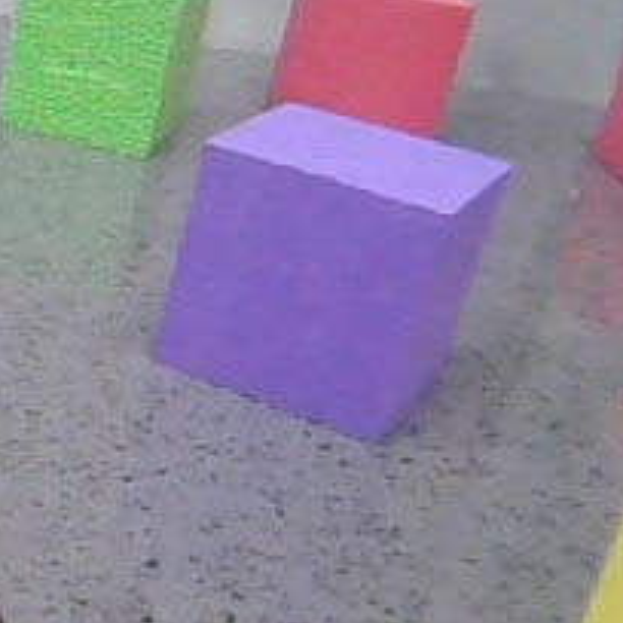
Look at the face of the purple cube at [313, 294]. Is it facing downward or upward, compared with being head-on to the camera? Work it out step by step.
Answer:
Normal (right, down, forward): x=-0.33, y=0.27, z=-0.91
Result: Down
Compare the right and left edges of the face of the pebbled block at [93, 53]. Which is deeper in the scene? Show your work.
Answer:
Normal (right, down, forward): x=-0.17, y=0.33, z=-0.93
Result: Left
